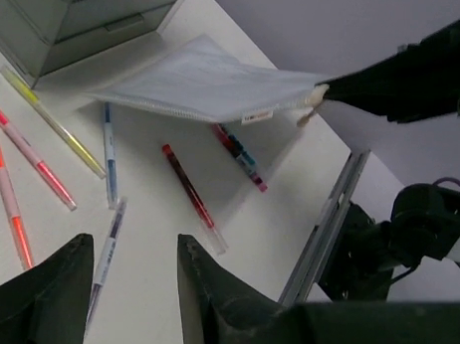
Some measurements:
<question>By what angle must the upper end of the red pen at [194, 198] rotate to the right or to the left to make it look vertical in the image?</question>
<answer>Turn it 29 deg right.</answer>
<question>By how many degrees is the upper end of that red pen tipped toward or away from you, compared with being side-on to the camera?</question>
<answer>6 deg away.</answer>
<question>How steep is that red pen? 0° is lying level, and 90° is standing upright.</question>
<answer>2 deg.</answer>
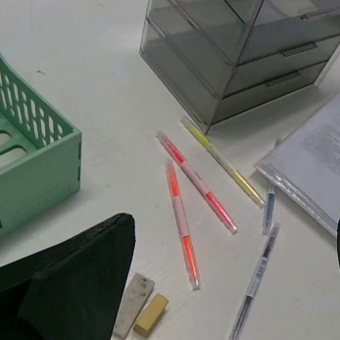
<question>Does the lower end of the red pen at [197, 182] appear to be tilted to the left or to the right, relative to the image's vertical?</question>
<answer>Right.</answer>
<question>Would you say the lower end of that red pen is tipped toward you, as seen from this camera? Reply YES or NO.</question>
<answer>YES</answer>
